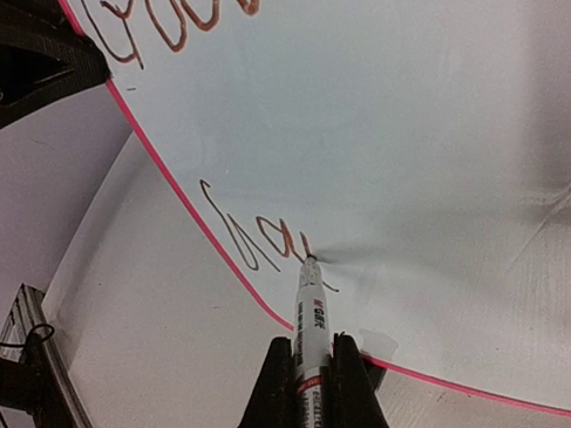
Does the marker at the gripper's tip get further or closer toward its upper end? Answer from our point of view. Further.
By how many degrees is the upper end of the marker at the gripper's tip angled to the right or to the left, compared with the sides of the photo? 0°.
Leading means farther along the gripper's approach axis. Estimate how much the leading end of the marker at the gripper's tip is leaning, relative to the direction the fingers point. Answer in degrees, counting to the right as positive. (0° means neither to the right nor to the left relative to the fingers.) 0
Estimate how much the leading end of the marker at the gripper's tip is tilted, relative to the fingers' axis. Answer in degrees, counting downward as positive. 17
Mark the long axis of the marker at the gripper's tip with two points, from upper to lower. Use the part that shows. [312, 256] and [311, 427]
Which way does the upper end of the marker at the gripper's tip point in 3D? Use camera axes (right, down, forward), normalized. [0.07, -0.32, 0.95]
